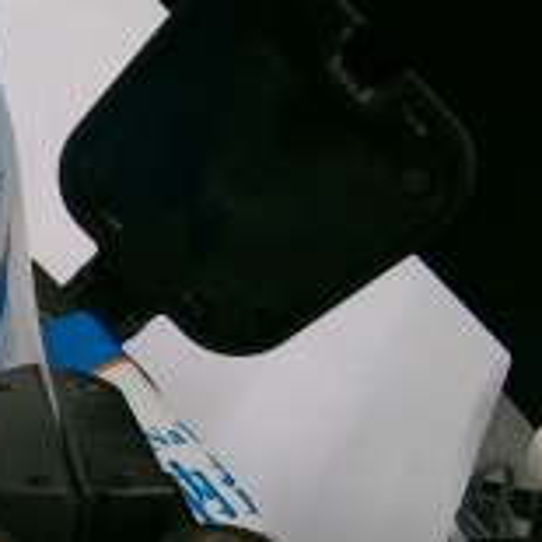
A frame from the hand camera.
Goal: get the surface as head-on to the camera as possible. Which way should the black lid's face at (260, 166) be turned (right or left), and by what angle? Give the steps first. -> Normal (right, down, forward): [-0.18, 0.33, -0.93]
Result: Turn it right by 11°
